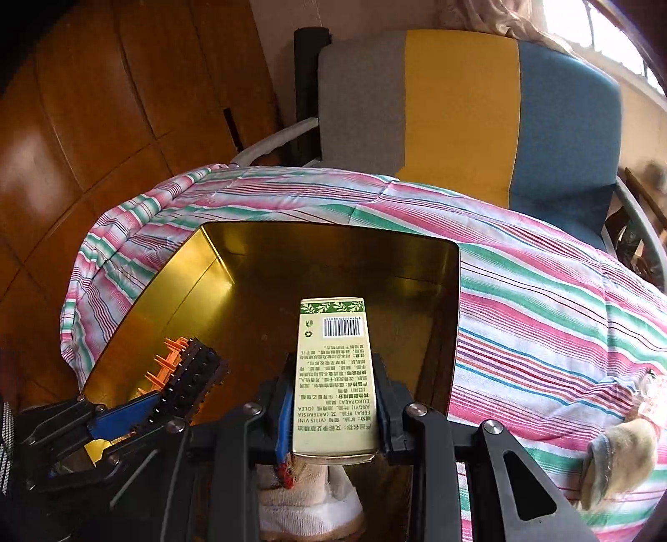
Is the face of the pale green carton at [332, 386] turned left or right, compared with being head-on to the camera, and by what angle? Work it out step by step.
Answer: Normal (right, down, forward): [-0.05, -0.75, -0.66]
Result: 3 degrees left.
